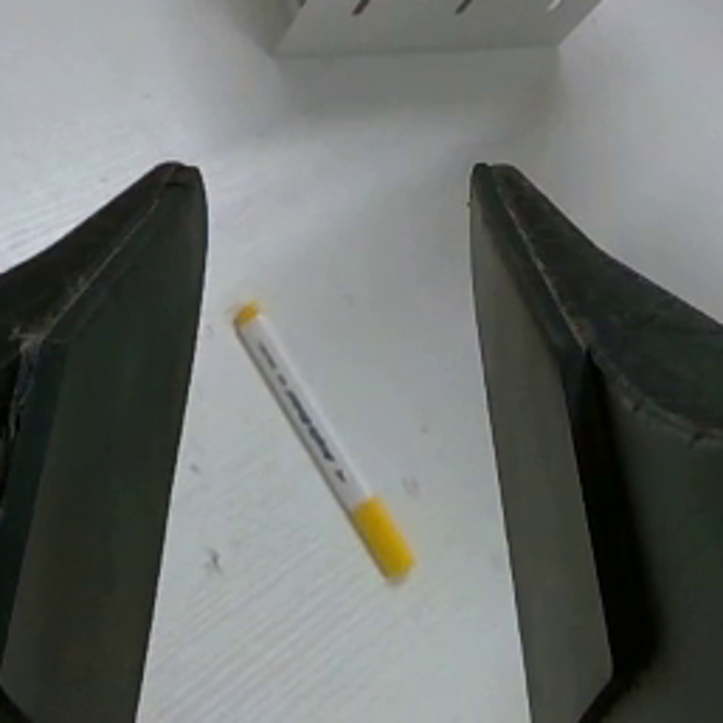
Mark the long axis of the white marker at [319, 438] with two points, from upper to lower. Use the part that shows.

[239, 309] and [404, 575]

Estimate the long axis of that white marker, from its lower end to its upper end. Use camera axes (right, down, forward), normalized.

x=-0.55, y=-0.83, z=0.09

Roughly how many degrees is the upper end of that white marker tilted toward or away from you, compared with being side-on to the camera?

away by 3°

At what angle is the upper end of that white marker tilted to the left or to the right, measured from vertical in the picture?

left by 32°

